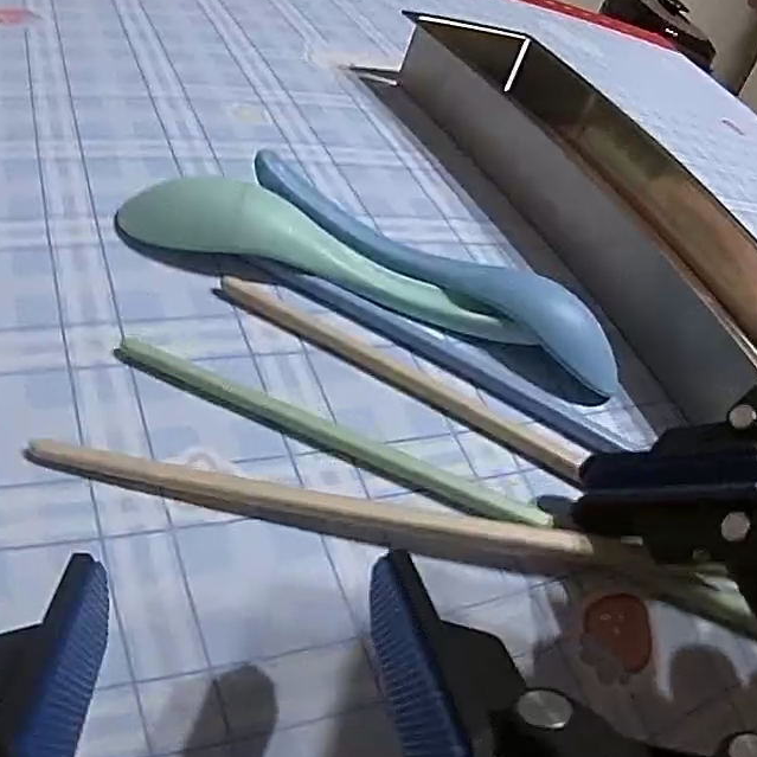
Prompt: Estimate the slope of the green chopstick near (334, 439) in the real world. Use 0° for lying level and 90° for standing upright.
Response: 0 degrees

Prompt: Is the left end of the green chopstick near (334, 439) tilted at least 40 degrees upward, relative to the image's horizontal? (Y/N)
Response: N

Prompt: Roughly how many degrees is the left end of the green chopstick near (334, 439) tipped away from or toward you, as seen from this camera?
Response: 3 degrees toward me

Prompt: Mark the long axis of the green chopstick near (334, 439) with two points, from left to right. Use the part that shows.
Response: (117, 346) and (550, 531)

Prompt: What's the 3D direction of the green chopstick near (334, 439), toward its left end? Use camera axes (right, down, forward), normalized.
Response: (-0.92, -0.39, -0.08)

